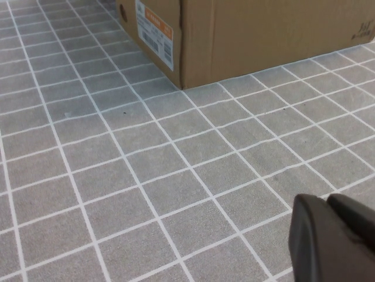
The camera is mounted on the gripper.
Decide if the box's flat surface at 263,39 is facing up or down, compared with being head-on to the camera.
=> down
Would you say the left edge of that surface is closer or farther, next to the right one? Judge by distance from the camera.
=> closer
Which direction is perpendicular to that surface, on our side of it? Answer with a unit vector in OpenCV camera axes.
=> x=0.44, y=0.60, z=-0.67
